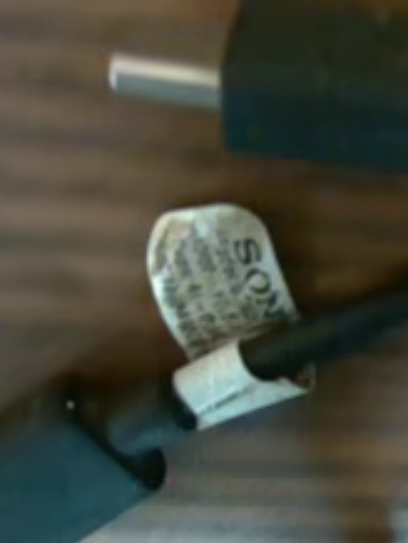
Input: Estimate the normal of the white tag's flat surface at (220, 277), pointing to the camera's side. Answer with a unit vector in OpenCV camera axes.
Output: (-0.21, 0.40, -0.89)
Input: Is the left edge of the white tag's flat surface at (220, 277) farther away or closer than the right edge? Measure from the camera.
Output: farther away
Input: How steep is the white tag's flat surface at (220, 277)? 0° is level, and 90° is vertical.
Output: 0 deg
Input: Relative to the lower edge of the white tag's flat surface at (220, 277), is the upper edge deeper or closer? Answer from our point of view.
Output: closer
